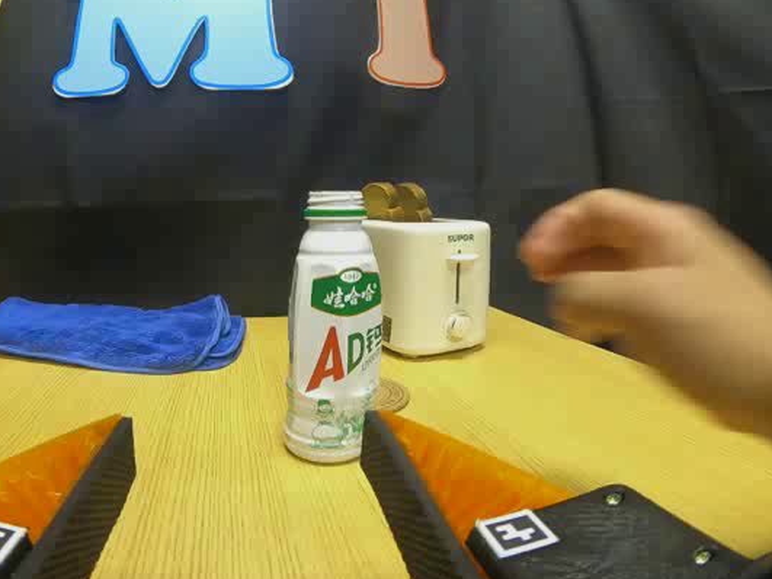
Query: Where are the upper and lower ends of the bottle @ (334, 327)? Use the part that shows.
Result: (341, 191) and (321, 462)
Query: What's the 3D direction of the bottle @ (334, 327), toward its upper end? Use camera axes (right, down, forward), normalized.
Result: (0.05, -0.99, -0.15)
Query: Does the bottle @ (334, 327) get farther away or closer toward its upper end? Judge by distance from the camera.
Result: closer
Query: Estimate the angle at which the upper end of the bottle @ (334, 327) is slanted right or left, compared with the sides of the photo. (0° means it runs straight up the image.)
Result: right by 4 degrees
